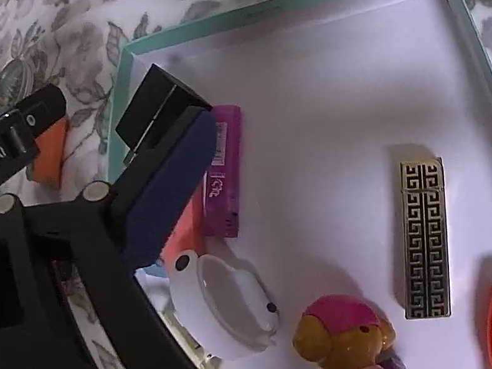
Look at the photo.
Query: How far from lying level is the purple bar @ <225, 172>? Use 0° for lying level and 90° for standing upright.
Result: 0°.
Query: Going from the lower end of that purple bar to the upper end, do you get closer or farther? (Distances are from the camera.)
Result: Farther.
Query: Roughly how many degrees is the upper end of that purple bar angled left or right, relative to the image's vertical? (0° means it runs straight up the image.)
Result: 7° right.
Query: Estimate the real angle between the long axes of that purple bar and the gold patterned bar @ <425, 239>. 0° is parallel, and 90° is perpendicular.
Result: 2°.
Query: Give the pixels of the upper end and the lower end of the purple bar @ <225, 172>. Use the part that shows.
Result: <234, 105> and <218, 239>
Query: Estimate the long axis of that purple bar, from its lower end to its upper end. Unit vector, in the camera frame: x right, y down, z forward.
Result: x=0.12, y=-0.98, z=0.13
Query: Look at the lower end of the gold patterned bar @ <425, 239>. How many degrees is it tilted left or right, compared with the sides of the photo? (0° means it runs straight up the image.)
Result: 4° right.
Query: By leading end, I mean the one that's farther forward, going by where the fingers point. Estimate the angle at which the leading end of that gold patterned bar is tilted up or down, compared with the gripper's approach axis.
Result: 39° up.
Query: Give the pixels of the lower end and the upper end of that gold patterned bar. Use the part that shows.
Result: <429, 318> and <419, 159>
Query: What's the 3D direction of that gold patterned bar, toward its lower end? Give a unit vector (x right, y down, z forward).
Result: x=-0.09, y=0.99, z=-0.13
